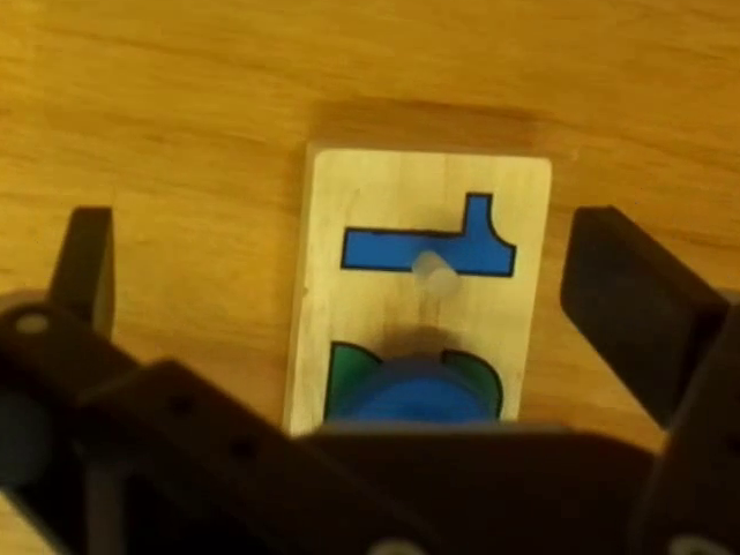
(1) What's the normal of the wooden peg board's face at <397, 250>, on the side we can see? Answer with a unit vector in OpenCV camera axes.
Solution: (0.25, 0.36, -0.90)
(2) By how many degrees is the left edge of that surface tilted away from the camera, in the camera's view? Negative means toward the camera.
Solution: -17
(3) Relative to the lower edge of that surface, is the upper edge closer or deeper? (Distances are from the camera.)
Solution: closer
